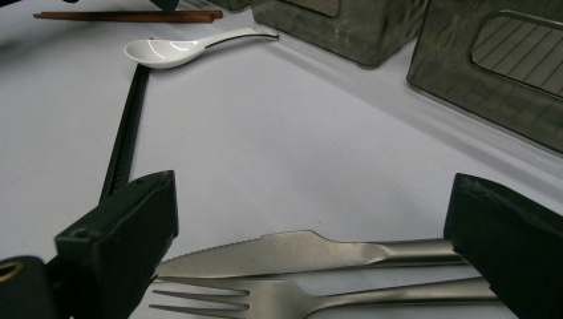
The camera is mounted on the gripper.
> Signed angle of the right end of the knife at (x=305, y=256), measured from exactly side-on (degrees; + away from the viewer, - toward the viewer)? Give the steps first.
Ends: right (x=461, y=249); left (x=157, y=261)
Axis, left to right (right, down, forward): x=0.99, y=-0.07, z=-0.10
Result: -3
